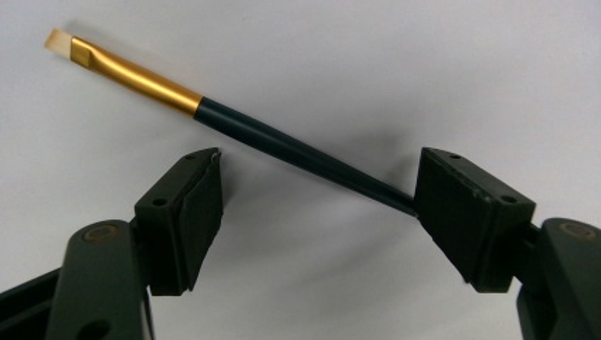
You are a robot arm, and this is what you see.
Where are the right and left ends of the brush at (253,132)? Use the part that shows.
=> (417,209) and (48,37)
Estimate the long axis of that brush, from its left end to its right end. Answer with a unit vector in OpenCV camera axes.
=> [0.88, 0.40, 0.26]
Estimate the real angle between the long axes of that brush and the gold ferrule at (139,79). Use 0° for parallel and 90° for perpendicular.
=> 2 degrees
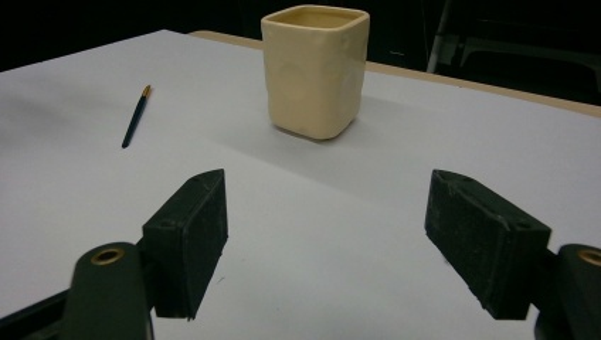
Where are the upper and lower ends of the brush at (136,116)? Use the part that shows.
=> (149,85) and (124,148)
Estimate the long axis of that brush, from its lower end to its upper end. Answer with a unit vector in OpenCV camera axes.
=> [-0.20, -0.63, 0.75]
